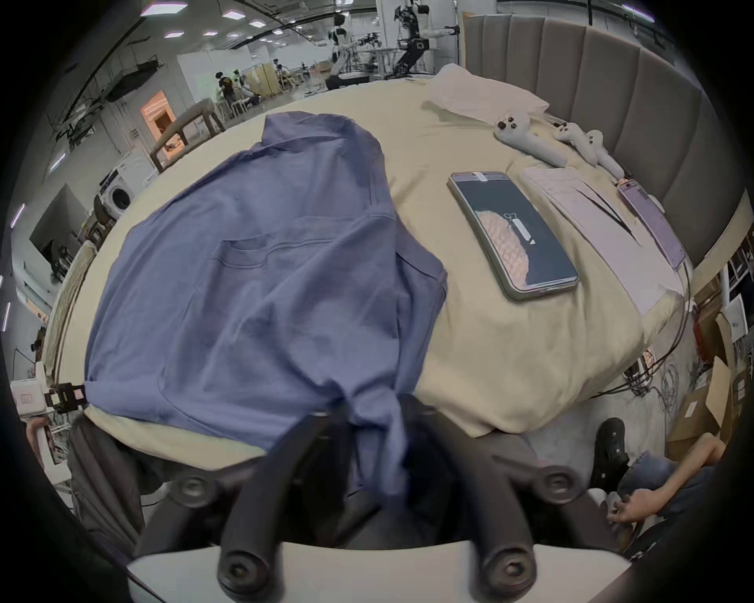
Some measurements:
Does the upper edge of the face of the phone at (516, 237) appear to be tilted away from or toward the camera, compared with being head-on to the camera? Away.
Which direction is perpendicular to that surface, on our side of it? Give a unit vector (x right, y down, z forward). x=-0.13, y=-0.46, z=-0.88
